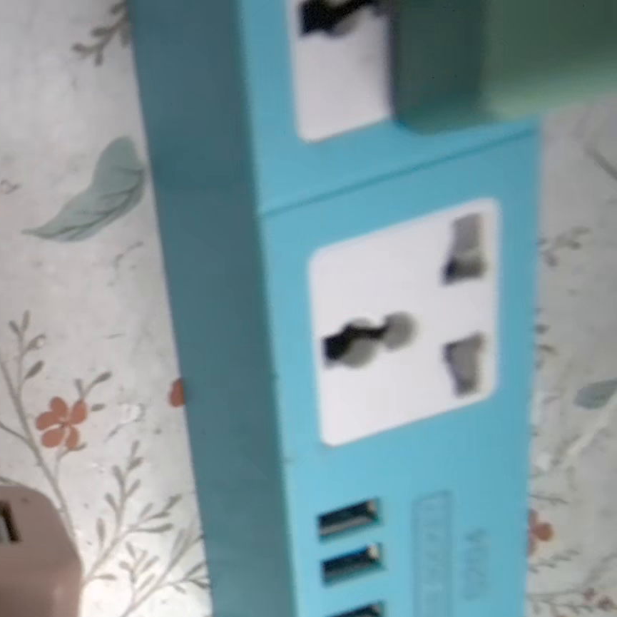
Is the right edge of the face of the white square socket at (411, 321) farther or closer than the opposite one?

Farther.

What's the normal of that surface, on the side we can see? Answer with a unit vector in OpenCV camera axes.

(0.65, 0.06, -0.76)

